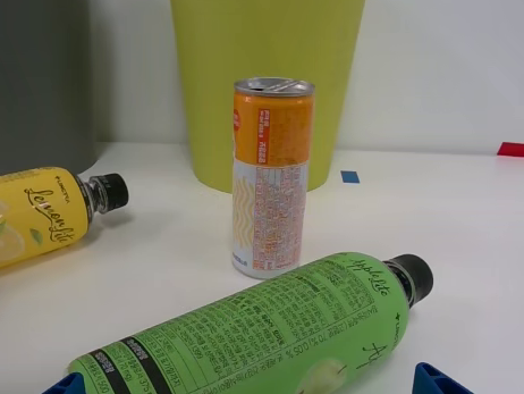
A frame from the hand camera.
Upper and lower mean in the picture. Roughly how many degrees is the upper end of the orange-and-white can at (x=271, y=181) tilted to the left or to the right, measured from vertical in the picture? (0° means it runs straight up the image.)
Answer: 5° right
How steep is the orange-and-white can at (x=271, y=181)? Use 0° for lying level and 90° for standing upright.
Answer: 88°
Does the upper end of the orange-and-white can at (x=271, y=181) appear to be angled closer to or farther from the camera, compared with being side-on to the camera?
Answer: Closer
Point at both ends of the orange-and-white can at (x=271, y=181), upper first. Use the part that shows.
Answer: (x=280, y=78) and (x=262, y=278)
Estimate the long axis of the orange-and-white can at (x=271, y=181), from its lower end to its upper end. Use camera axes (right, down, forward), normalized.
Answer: x=0.07, y=-0.92, z=-0.39
